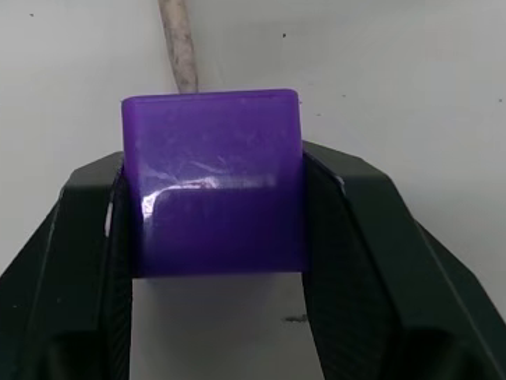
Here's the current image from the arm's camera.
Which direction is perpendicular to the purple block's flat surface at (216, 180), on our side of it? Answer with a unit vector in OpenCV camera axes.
[0.12, -0.06, -0.99]
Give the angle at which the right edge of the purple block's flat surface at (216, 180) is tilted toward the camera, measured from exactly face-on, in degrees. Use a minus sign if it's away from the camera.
-3
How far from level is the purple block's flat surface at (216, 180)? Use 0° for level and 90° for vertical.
8 degrees
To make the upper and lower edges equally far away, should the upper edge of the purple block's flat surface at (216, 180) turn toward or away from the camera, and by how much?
turn it 4 degrees toward the camera
